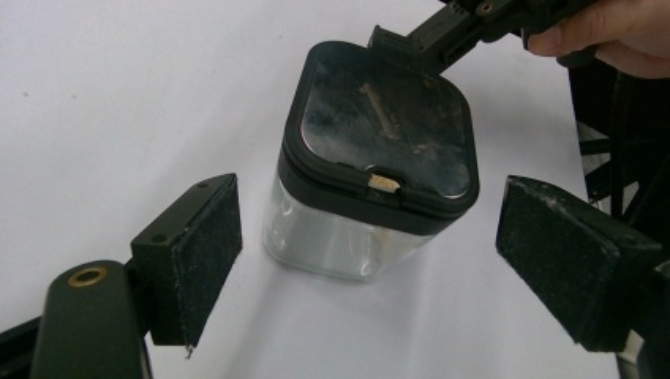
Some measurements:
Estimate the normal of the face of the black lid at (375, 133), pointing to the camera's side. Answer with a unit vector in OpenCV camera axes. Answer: (0.26, -0.50, -0.82)
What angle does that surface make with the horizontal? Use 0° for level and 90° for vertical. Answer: 0 degrees.
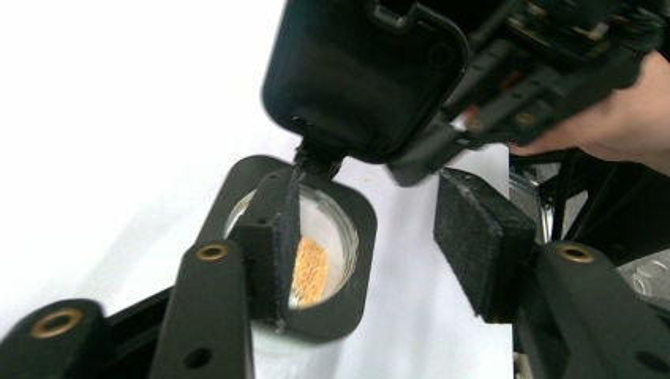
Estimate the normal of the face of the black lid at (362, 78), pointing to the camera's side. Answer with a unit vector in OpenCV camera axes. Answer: (-0.19, 0.65, -0.73)
